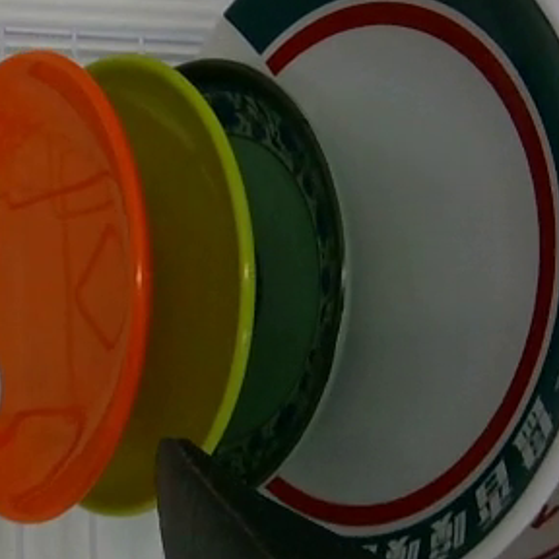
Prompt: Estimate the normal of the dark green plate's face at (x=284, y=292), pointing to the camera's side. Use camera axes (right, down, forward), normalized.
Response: (-0.64, -0.08, -0.76)

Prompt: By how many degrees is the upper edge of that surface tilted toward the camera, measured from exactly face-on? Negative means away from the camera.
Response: -5

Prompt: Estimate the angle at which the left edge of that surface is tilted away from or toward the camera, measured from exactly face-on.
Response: away from the camera by 40 degrees

